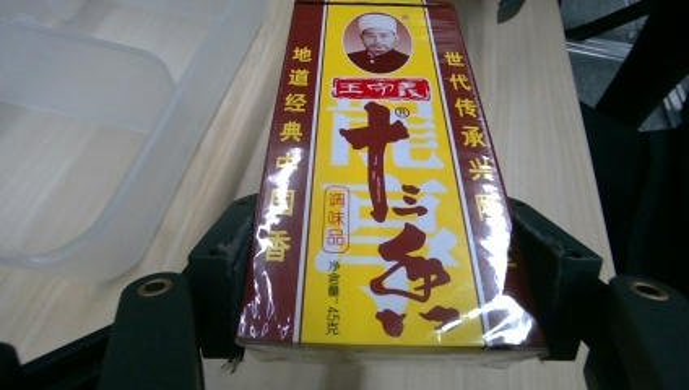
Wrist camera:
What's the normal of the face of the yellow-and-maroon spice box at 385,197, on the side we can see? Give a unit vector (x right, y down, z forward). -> x=0.01, y=-0.48, z=-0.87
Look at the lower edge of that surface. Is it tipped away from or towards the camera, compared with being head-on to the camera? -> Towards the camera.
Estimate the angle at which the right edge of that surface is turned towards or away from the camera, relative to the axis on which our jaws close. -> 0°.
